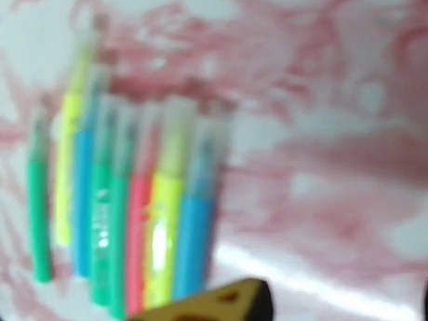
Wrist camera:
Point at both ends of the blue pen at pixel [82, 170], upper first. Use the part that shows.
[96, 63] and [83, 277]
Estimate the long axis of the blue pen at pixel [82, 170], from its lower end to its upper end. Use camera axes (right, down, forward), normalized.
(0.17, -0.96, -0.20)
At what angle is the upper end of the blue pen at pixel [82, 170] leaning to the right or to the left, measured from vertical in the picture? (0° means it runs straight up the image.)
To the right by 4 deg.
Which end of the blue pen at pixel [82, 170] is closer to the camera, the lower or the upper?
The upper end.
